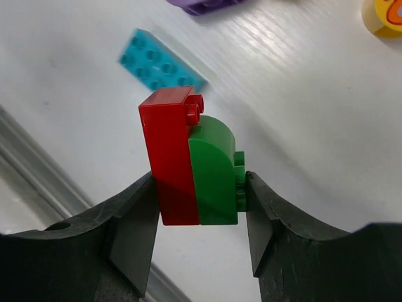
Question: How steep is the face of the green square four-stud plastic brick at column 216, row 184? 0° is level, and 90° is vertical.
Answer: 15°

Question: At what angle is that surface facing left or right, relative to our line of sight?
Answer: left by 6°

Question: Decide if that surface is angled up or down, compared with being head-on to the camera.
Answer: down

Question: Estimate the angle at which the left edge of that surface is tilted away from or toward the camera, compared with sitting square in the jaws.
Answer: away by 5°

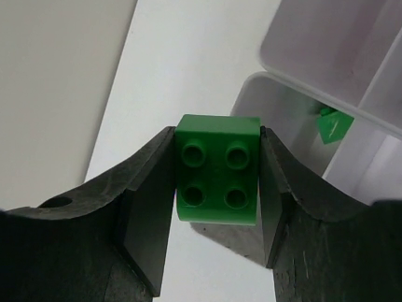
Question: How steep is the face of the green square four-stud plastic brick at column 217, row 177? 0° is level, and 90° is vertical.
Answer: 33°

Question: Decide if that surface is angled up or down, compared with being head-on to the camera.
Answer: down

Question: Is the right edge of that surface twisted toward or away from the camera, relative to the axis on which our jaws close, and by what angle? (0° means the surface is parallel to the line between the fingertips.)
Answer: toward by 3°

